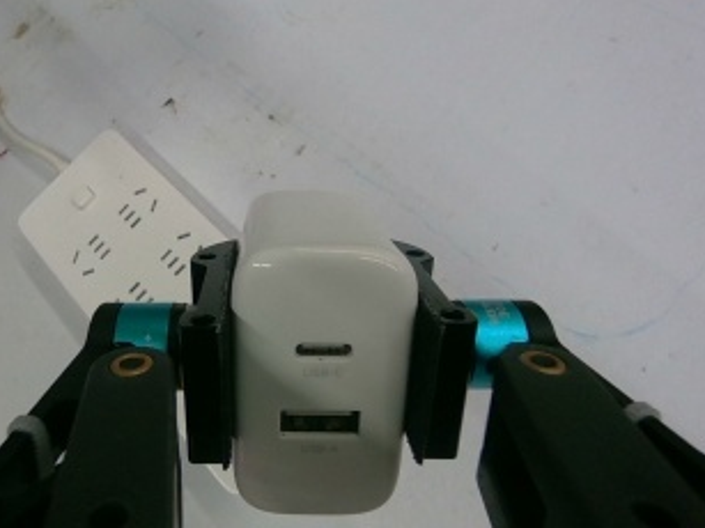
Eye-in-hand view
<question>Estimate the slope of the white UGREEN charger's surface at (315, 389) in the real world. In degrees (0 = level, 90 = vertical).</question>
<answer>37 degrees</answer>
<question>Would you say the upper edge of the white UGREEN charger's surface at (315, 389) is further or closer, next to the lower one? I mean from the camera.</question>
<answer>closer</answer>
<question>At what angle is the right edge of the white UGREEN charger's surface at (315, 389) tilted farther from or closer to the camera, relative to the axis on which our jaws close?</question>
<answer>1 degree closer to the camera</answer>
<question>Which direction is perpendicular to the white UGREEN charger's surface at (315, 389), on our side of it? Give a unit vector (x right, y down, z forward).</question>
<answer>(0.17, 0.30, -0.94)</answer>
